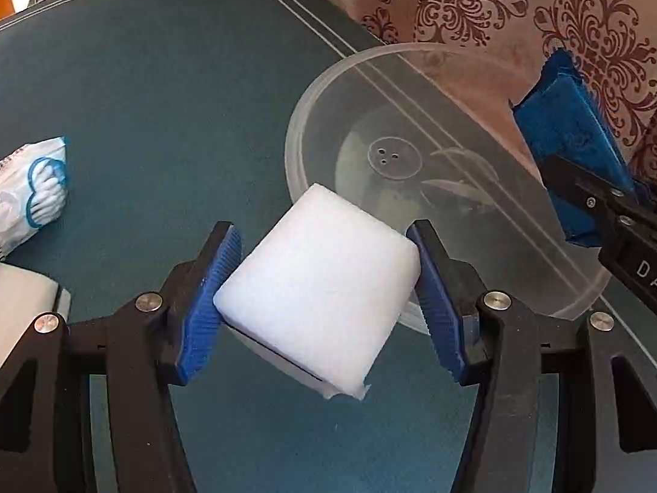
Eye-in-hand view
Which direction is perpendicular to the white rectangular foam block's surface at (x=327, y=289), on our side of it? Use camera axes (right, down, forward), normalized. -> x=0.17, y=-0.39, z=-0.91
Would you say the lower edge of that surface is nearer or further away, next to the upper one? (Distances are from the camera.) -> nearer
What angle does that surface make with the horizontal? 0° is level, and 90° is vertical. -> 6°
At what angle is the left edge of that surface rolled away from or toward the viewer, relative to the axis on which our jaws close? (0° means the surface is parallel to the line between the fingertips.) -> toward by 9°
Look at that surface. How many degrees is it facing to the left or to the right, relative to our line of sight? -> right by 10°
